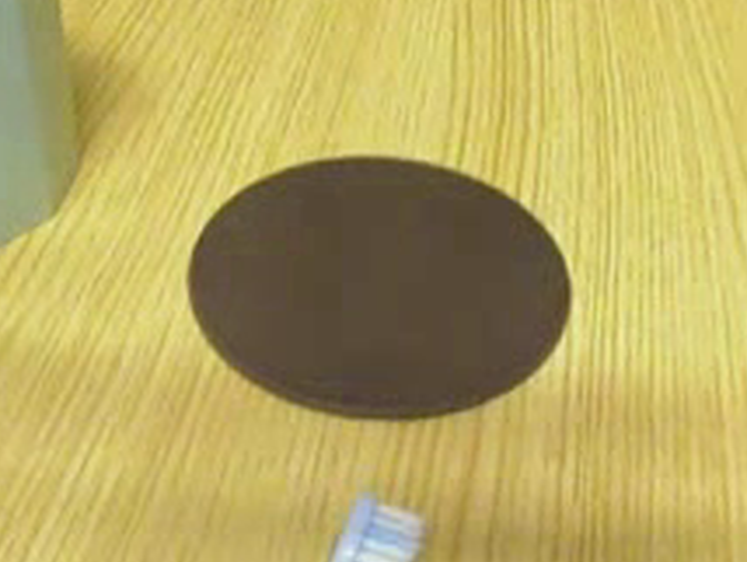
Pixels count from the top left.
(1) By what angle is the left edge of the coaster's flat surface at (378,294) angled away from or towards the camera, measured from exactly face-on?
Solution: 7 deg towards
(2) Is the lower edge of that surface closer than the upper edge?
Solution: Yes
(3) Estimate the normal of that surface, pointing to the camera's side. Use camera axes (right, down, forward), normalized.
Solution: [0.08, -0.69, -0.72]
